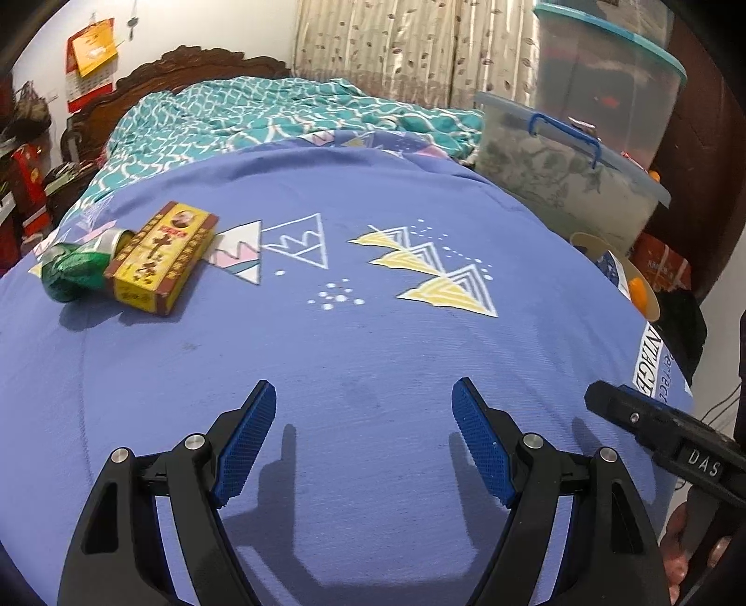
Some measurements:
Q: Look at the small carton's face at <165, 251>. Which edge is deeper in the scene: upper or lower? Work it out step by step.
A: Normal (right, down, forward): [0.55, -0.65, -0.52]
Result: upper
